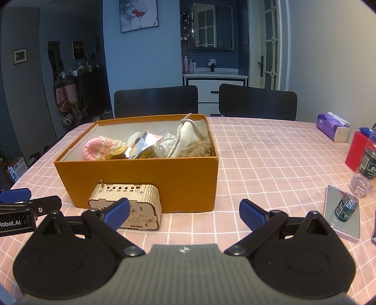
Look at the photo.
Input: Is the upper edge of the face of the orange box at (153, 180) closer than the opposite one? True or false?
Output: true
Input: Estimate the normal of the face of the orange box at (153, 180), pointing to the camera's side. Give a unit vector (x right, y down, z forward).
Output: (0.01, 0.51, -0.86)
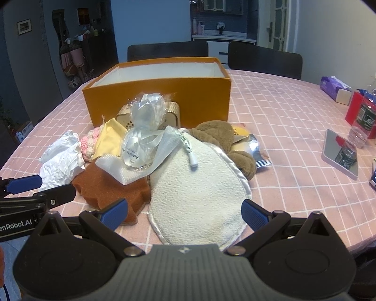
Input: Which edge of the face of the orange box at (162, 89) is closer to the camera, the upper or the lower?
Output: upper
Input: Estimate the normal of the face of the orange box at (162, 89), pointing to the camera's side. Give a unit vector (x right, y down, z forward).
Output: (-0.03, 0.66, -0.75)
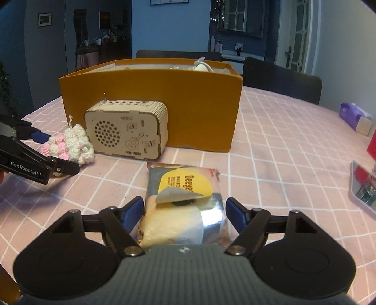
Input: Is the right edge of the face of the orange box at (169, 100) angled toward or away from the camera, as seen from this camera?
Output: toward
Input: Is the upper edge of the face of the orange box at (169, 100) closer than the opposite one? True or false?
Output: true
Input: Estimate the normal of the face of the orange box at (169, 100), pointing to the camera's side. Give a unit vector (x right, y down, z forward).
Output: (-0.13, 0.57, -0.81)
